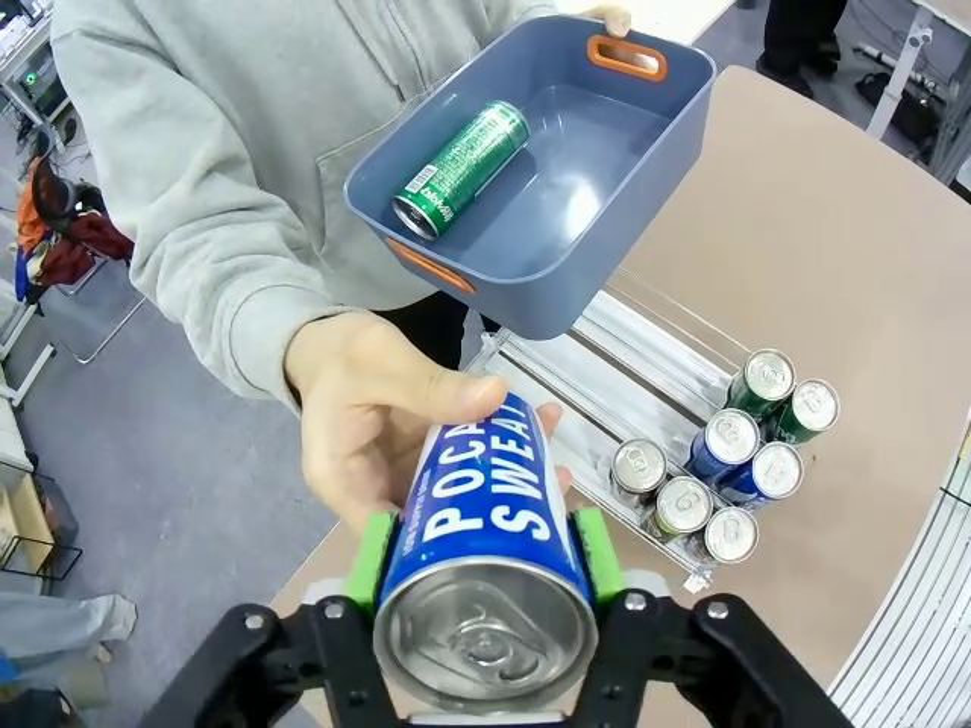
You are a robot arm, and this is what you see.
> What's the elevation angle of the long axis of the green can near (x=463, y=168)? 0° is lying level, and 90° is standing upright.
1 deg
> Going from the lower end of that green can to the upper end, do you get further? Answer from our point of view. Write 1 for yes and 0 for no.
1
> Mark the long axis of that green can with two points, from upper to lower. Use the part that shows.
(x=517, y=109) and (x=410, y=229)
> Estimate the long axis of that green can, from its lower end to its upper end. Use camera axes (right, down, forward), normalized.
(0.59, -0.79, 0.17)
